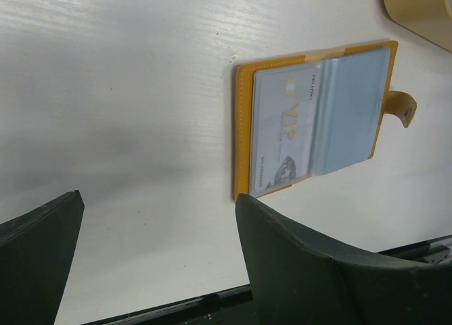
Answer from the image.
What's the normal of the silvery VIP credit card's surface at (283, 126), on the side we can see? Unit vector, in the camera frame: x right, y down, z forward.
[0.57, 0.35, -0.75]

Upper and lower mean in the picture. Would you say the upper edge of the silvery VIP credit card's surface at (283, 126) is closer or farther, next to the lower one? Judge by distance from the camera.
closer

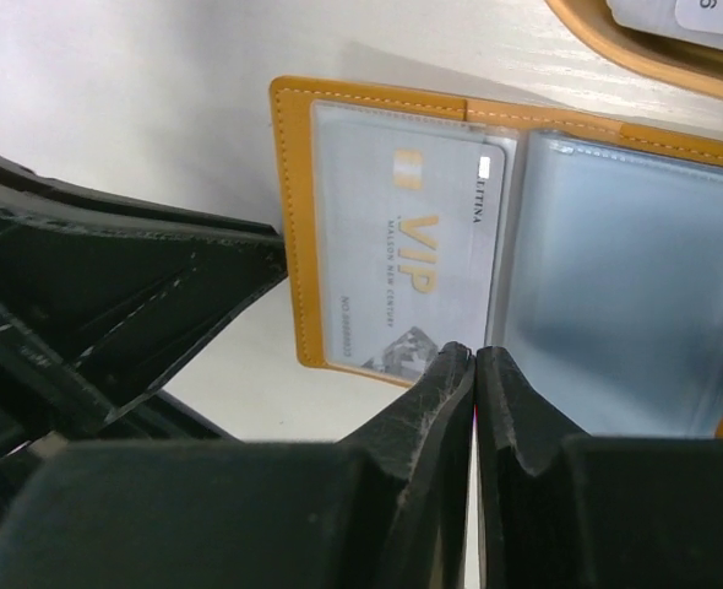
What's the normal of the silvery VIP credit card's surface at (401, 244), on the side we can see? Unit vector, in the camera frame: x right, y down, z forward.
[-0.40, 0.48, -0.78]

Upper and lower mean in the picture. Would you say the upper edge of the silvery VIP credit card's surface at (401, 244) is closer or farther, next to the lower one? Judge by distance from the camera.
closer

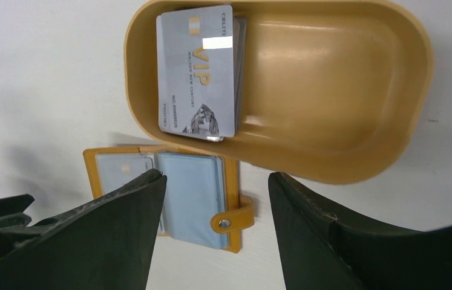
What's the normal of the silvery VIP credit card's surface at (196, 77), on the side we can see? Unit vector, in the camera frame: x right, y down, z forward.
[-0.39, 0.30, -0.87]

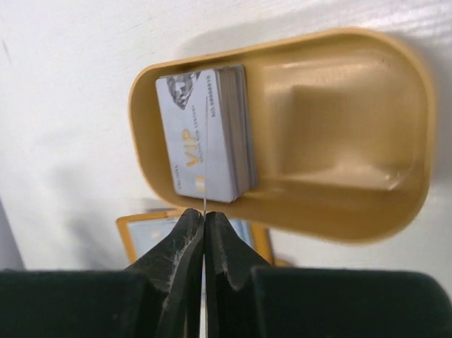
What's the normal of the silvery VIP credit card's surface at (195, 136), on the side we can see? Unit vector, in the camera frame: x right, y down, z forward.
[-0.59, 0.29, -0.75]

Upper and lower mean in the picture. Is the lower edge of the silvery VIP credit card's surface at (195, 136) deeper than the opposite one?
yes

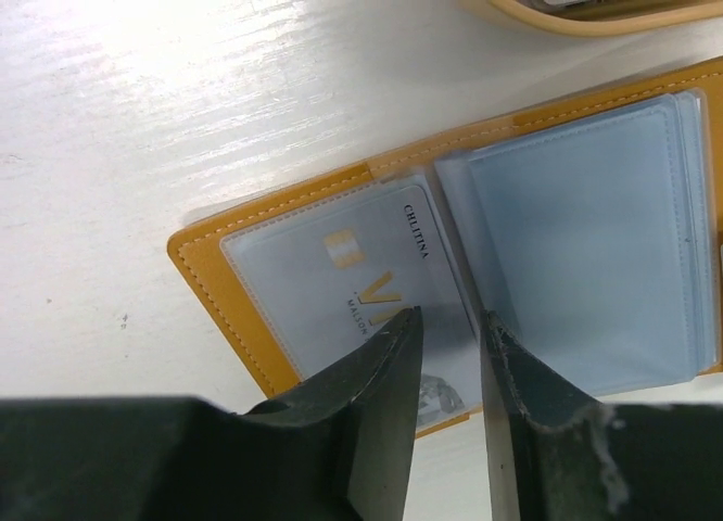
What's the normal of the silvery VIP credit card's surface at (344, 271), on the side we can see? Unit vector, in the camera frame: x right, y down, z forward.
[-0.09, 0.38, -0.92]

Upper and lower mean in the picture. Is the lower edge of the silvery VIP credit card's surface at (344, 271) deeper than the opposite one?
yes

